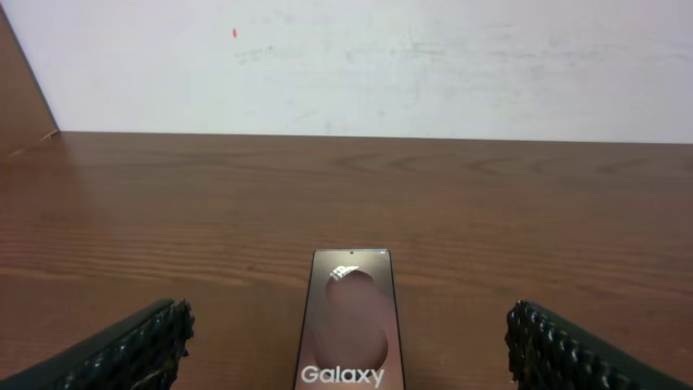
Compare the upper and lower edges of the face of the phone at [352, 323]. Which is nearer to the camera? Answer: lower
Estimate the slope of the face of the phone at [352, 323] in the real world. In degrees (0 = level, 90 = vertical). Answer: 1°
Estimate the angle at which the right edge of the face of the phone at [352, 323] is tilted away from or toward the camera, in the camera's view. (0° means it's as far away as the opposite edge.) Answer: 0°
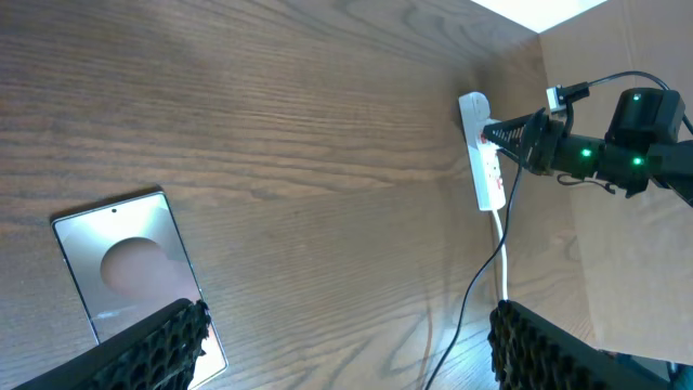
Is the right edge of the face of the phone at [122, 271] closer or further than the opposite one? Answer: further
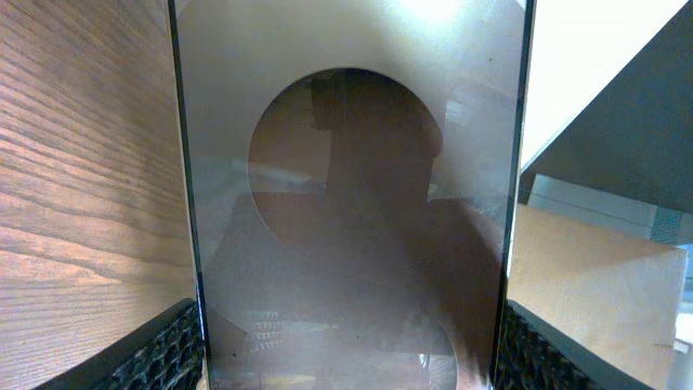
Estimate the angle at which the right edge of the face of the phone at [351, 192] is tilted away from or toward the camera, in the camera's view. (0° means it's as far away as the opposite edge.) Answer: away by 1°
